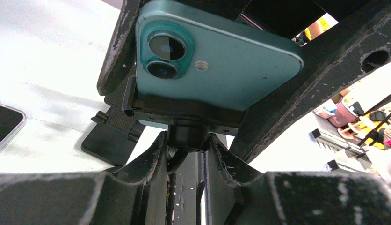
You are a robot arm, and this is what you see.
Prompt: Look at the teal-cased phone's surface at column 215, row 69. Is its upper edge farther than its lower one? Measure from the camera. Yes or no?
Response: no

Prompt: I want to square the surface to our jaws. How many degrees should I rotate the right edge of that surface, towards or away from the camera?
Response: turn it away from the camera by 5 degrees

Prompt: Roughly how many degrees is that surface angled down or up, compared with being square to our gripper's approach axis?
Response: down by 12 degrees

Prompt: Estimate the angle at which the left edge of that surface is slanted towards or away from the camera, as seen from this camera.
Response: away from the camera by 3 degrees

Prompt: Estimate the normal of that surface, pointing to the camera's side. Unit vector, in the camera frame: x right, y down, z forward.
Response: x=-0.09, y=0.88, z=-0.47

